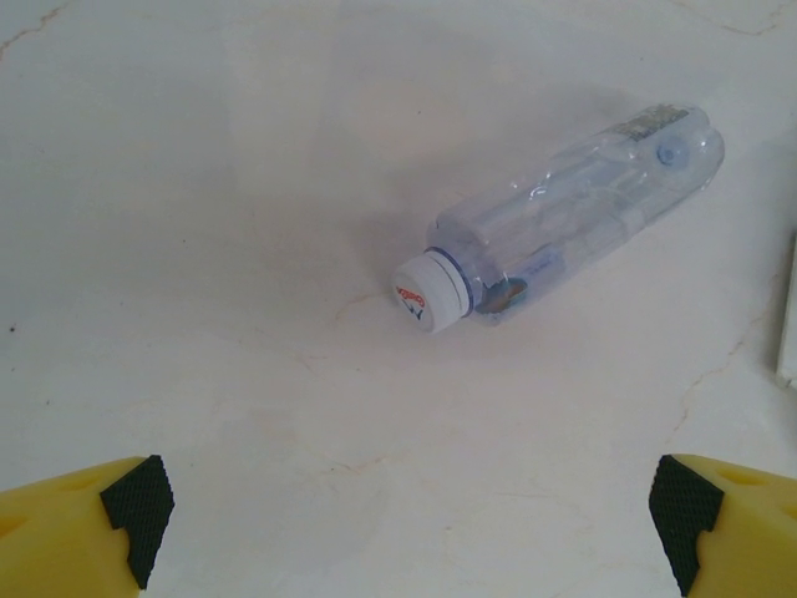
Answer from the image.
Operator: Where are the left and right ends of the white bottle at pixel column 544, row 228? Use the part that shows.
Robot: column 403, row 310 and column 715, row 127
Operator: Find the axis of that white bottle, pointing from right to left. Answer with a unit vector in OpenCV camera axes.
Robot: (-0.83, 0.47, -0.31)
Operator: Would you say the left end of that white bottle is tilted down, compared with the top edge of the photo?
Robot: Yes.
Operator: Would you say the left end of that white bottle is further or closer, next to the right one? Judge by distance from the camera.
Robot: Closer.
